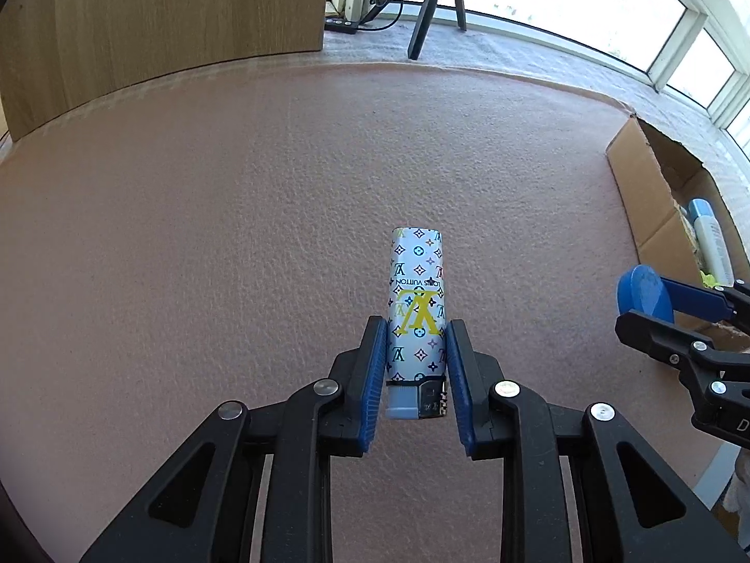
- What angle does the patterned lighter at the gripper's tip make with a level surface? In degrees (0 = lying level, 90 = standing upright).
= 2 degrees.
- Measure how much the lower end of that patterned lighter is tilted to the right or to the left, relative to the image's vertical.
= Left by 1 degree.
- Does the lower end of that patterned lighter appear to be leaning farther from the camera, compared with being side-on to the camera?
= No.
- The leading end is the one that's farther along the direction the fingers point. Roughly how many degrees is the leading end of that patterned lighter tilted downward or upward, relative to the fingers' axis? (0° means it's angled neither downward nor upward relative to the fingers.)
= Up by 44 degrees.
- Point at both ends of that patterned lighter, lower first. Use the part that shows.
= (415, 419) and (417, 226)
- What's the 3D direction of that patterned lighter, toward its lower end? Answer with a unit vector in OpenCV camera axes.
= (-0.07, 0.91, -0.40)
